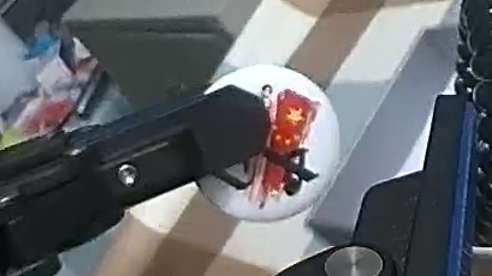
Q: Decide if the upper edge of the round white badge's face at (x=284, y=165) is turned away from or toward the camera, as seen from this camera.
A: toward
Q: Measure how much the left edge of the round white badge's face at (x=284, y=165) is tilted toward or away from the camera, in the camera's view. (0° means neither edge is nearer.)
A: 6 deg toward
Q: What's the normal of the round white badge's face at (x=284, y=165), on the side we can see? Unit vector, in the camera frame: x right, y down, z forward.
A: x=0.05, y=0.20, z=-0.98
